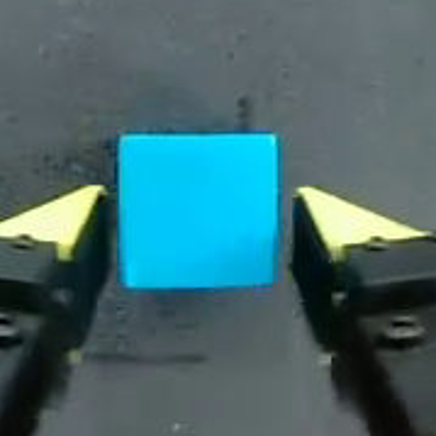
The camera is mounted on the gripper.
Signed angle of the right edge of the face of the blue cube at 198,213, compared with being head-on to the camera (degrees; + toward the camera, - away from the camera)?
-2
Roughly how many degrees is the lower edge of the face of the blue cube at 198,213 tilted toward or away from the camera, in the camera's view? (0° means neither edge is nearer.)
away from the camera by 9 deg
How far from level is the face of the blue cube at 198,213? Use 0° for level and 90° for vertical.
2 deg
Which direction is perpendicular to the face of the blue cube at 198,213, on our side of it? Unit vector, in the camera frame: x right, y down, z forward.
x=0.06, y=0.17, z=-0.98
